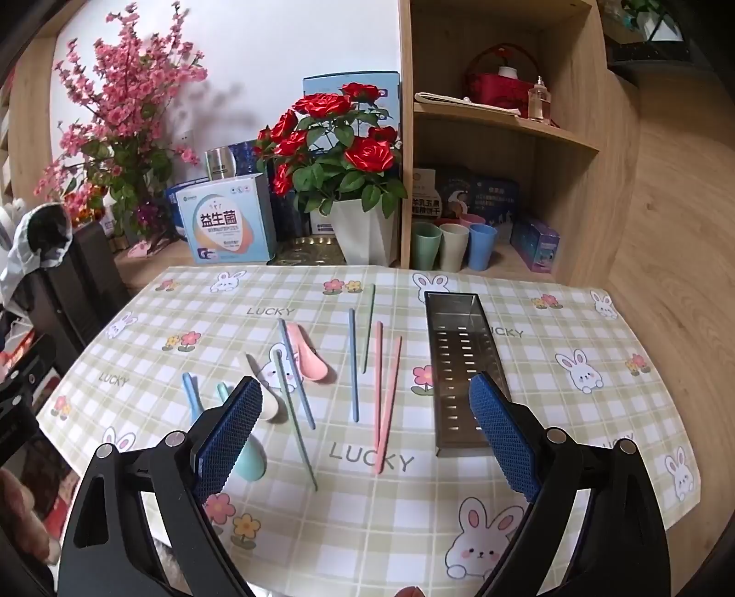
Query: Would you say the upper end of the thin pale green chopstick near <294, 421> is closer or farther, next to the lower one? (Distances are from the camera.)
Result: Farther
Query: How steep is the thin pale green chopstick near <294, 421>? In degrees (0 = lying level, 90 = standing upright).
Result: 2°
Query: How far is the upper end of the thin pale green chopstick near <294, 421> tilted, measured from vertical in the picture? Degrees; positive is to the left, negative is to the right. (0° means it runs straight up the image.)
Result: 16
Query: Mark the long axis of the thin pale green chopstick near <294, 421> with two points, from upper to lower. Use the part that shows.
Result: <275, 350> and <316, 490>
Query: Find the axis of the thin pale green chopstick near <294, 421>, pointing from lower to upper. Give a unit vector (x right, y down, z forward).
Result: (-0.39, -0.54, 0.75)
